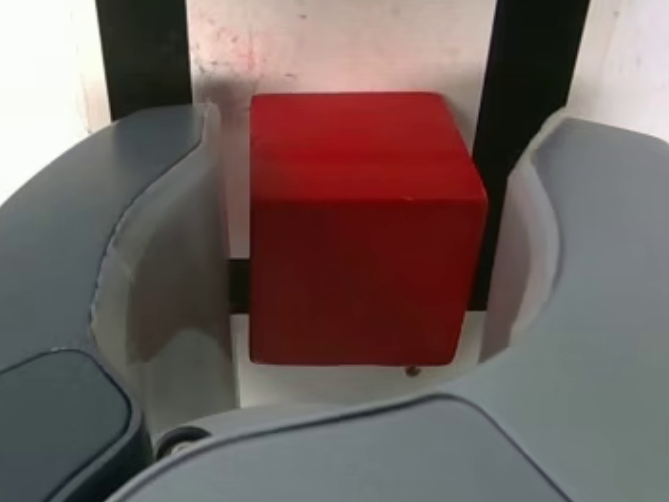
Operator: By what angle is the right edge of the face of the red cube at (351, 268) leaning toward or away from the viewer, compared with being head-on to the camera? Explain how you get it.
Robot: Normal (right, down, forward): (0.09, 0.52, -0.85)
Result: 7 deg away from the viewer
